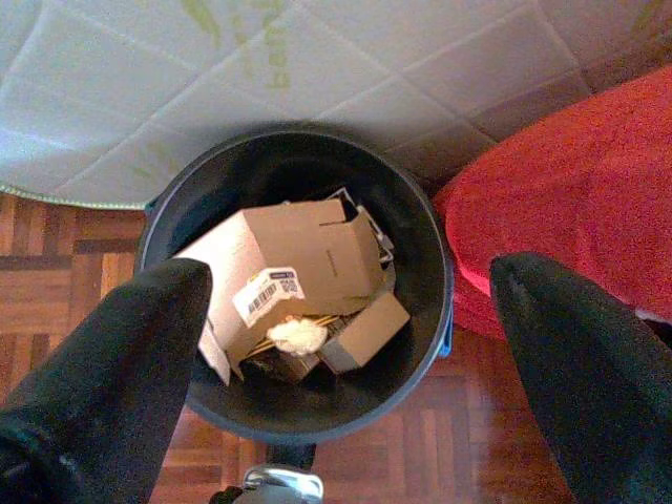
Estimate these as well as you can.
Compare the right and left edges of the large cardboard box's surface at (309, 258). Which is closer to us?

The right edge.

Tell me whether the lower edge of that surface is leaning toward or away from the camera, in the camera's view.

Away from the camera.

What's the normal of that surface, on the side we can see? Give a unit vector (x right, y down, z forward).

(-0.28, 0.50, -0.82)

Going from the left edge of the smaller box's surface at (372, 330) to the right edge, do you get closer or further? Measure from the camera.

Further.

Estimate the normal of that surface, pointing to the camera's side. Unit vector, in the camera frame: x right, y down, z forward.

(0.12, -0.15, -0.98)

